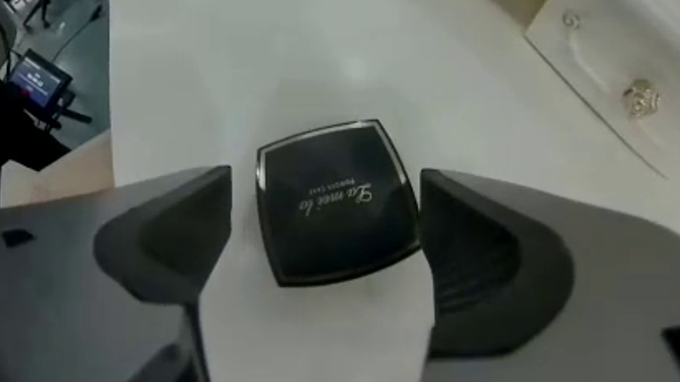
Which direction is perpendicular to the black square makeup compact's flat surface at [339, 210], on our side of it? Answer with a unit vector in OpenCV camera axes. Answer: [0.00, -0.11, -0.99]
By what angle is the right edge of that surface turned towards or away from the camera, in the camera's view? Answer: 0 degrees
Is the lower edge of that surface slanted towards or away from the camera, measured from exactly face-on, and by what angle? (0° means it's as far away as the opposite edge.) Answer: towards by 3 degrees
